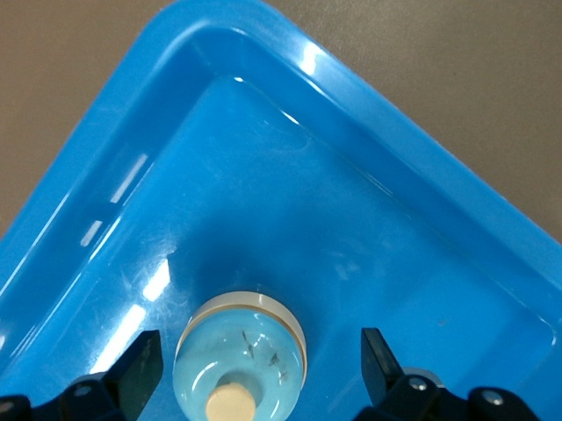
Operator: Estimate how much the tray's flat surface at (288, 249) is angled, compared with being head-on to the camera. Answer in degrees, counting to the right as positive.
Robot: 0
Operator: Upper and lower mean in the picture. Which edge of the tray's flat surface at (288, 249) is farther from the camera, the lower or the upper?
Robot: Lower.
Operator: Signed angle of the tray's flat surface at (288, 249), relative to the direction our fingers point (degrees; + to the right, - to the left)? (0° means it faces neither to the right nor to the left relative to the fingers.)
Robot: -1
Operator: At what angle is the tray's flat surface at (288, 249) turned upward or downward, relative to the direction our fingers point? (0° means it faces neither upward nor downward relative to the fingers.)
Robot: 1 deg down.
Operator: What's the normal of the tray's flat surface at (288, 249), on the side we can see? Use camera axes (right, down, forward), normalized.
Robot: (-0.01, 0.13, -0.99)
